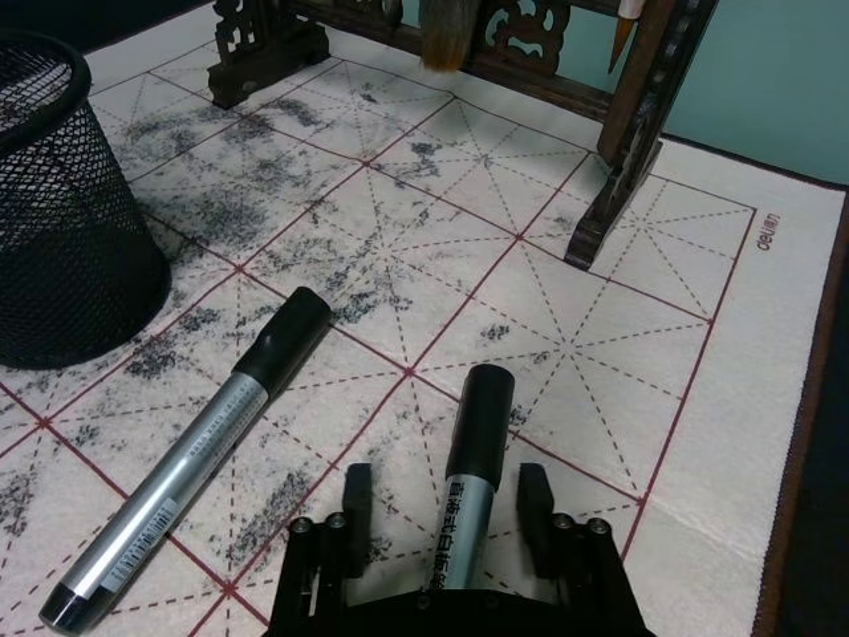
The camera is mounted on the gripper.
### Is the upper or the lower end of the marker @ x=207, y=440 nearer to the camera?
Lower.

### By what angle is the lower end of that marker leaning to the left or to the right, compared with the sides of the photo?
Left by 39 deg.

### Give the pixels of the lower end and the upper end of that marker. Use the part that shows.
x=55, y=629 and x=320, y=298

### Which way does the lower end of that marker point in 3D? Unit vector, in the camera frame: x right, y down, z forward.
(-0.43, 0.70, -0.58)

